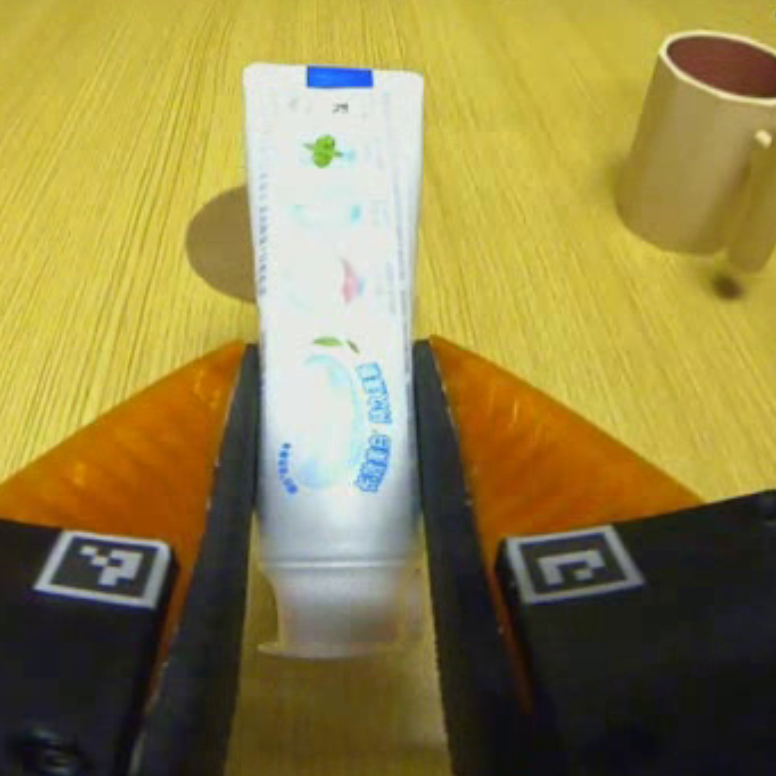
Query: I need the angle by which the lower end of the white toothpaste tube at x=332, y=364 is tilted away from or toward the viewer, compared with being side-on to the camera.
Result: 8 degrees away.
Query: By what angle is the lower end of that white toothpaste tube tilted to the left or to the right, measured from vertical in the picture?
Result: 1 degree right.
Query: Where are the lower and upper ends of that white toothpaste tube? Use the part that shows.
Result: x=336, y=656 and x=330, y=64
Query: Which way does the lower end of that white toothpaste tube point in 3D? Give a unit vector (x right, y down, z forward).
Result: x=0.02, y=0.99, z=0.14
